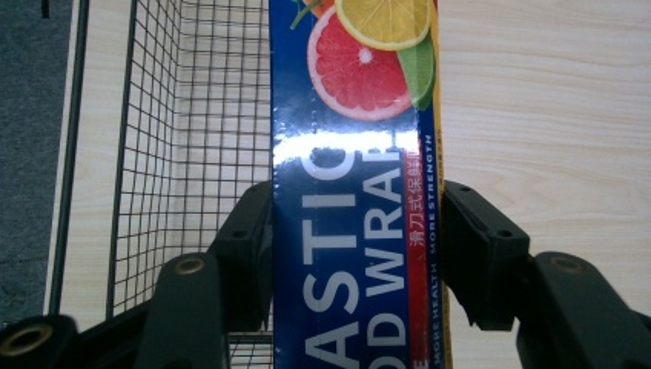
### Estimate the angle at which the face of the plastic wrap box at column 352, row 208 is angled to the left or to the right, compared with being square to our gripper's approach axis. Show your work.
Normal (right, down, forward): (-0.03, -0.10, -0.99)
Fingers: (0.00, -0.30, 0.95)
Result: left by 2 deg

